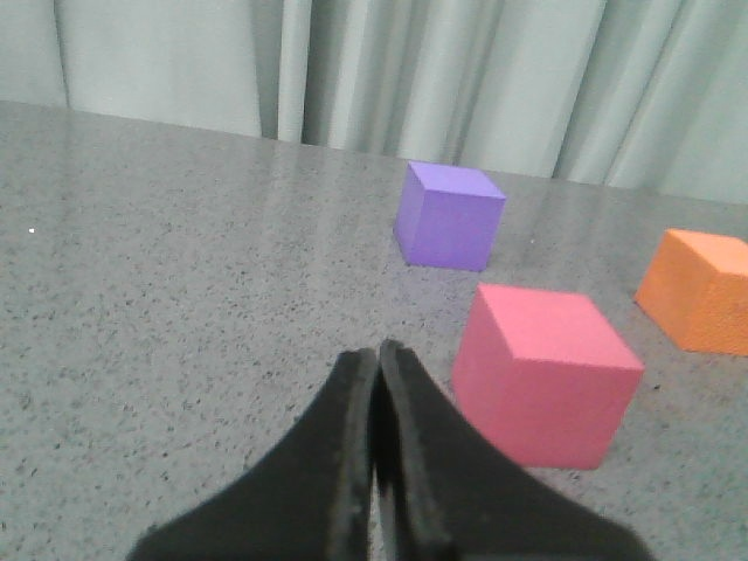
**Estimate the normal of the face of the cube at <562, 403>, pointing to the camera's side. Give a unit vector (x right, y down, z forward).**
(0.08, 0.50, -0.86)

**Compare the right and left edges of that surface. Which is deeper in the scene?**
the right edge

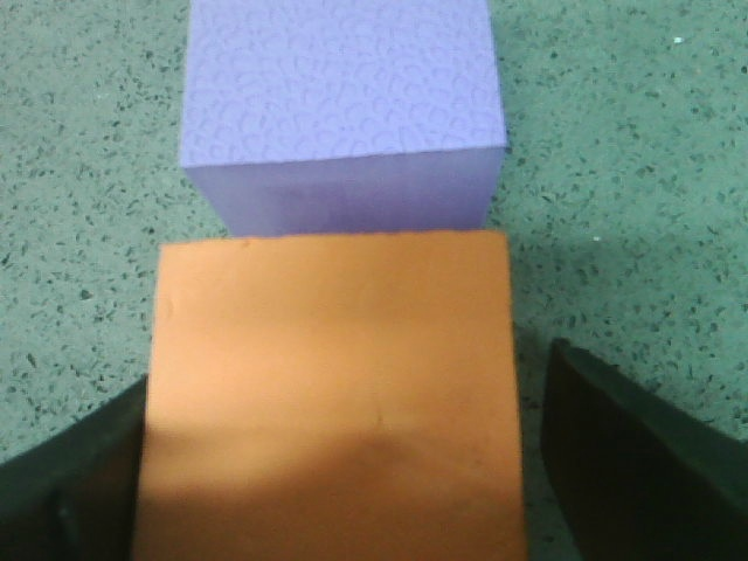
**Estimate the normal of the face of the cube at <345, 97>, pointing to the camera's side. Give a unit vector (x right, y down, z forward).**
(-0.08, -0.29, -0.95)

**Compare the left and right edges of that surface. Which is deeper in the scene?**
the left edge

